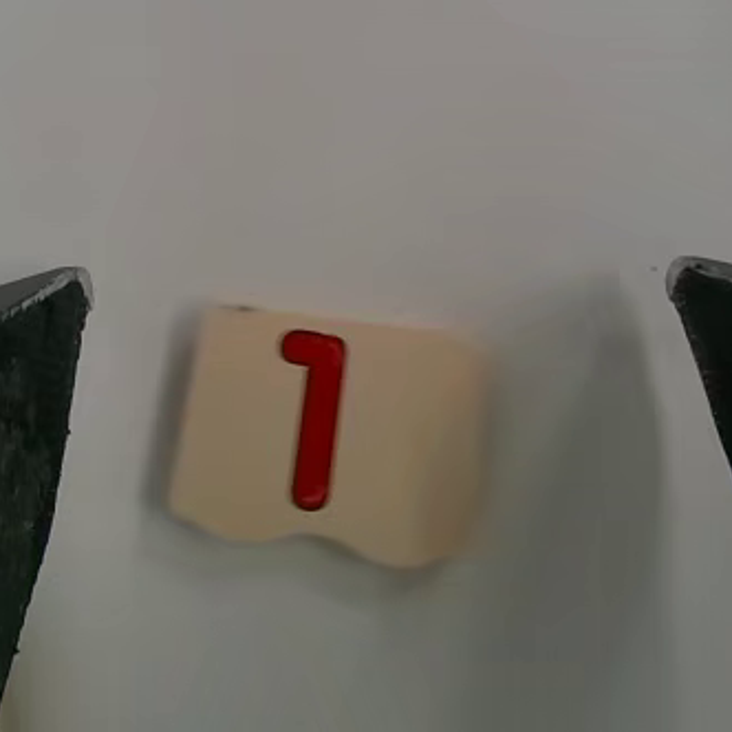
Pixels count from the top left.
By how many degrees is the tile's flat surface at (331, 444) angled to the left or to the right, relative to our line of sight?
0 deg

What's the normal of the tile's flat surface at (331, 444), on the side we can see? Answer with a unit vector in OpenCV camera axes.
x=0.04, y=-0.17, z=-0.98

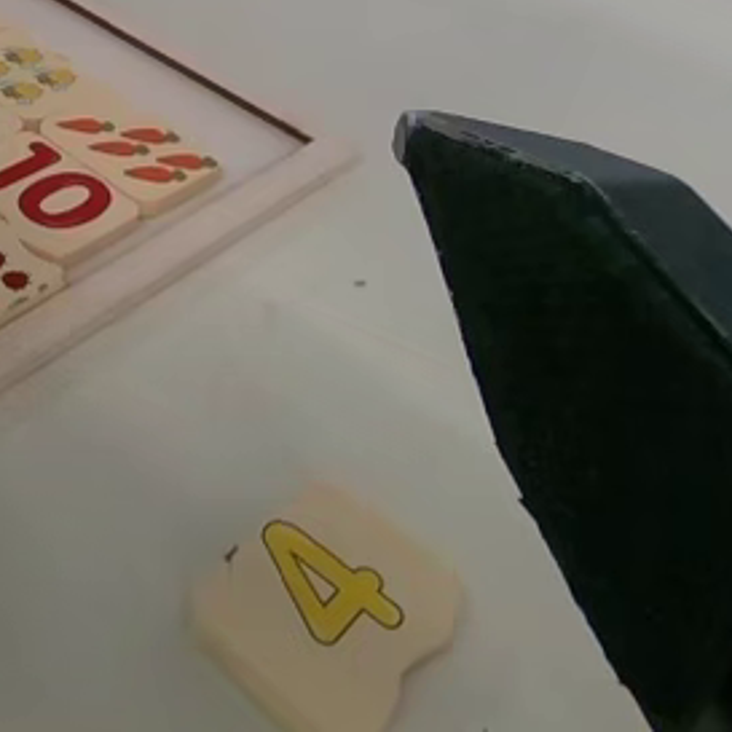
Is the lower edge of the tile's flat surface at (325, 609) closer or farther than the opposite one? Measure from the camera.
closer

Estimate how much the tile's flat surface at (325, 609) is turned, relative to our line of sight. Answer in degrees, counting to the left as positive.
-20

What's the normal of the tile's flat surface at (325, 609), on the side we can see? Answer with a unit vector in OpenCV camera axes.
x=0.30, y=-0.68, z=-0.67

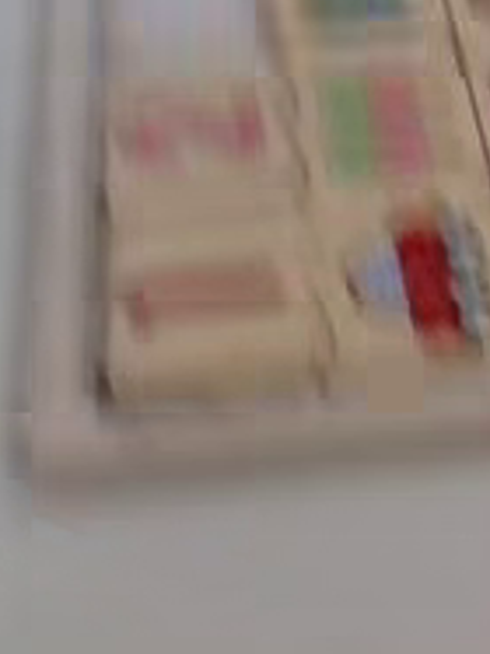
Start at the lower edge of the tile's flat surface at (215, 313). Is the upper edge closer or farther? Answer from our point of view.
farther

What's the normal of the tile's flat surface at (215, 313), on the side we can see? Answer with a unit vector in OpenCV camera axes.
x=-0.11, y=-0.76, z=-0.64

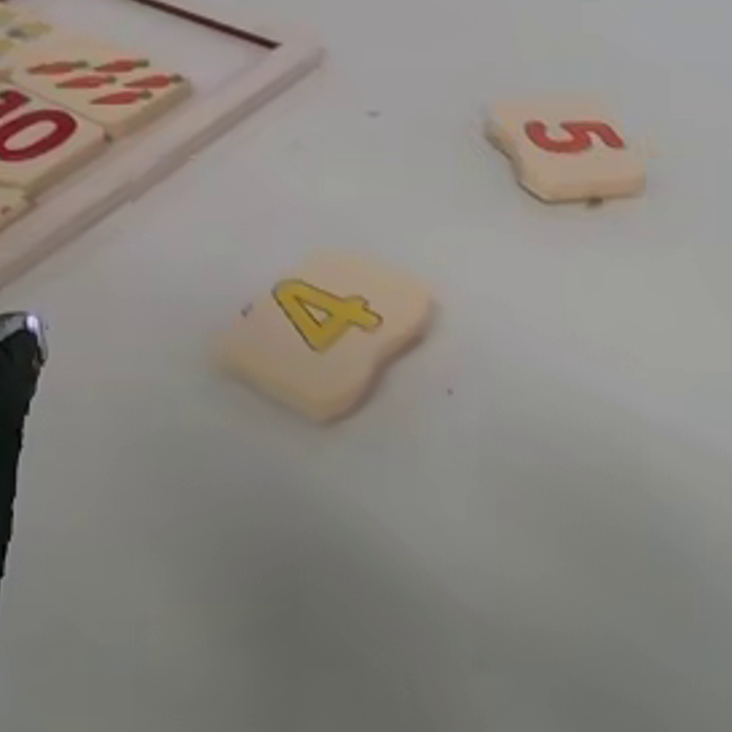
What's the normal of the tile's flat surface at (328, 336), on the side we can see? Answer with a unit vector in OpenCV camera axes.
x=0.06, y=-0.70, z=-0.71

